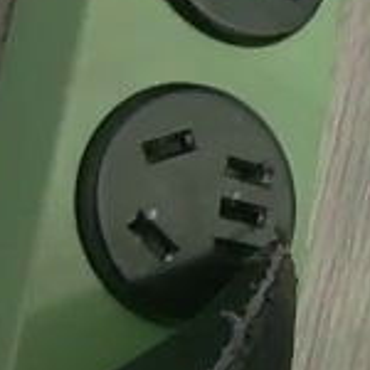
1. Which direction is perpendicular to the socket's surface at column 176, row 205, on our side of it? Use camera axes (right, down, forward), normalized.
[0.48, -0.09, -0.87]
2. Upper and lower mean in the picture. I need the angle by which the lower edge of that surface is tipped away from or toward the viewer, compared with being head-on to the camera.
4° toward.
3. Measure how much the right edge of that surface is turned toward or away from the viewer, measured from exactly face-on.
28° away.
